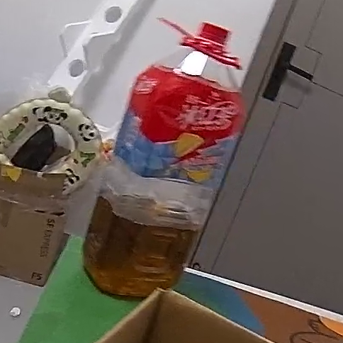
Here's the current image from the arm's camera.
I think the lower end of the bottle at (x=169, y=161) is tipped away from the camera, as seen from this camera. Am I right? yes
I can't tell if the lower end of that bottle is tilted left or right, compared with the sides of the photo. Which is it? left
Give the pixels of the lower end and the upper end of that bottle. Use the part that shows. (x=121, y=298) and (x=220, y=27)
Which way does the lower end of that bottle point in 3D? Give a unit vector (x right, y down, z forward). (-0.33, 0.92, 0.19)
